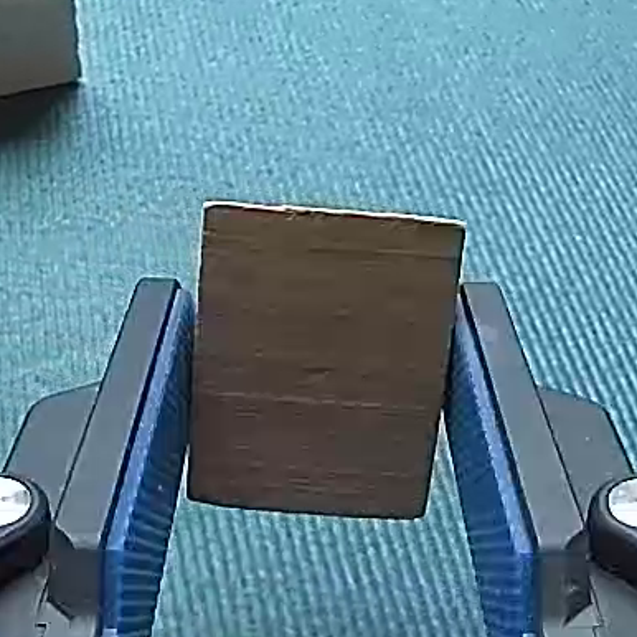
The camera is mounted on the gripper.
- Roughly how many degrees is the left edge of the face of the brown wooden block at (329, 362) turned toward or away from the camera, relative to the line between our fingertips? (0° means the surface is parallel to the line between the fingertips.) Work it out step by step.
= Normal (right, down, forward): (-0.04, 0.32, -0.95)
Line between the fingertips: (1.00, 0.00, 0.03)
Result: 4° away from the camera.
